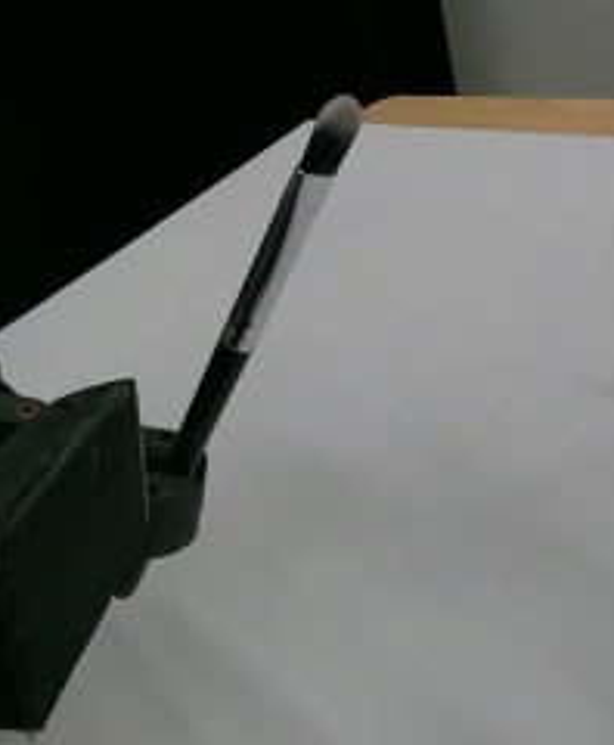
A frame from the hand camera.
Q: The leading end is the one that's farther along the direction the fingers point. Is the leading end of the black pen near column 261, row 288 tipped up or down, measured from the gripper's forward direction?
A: down
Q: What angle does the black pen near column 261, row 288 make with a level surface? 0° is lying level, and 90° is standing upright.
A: 47 deg
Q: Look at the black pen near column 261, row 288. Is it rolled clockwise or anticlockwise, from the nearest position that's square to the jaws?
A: clockwise
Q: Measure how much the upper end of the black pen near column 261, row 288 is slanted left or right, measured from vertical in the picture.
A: 25 deg right
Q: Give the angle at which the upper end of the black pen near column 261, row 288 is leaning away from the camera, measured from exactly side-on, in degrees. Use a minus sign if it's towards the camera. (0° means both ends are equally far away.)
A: -34
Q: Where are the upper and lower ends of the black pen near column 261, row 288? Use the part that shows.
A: column 350, row 96 and column 175, row 474
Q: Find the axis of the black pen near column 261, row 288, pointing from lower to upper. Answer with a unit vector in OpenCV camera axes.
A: (0.40, -0.71, -0.58)
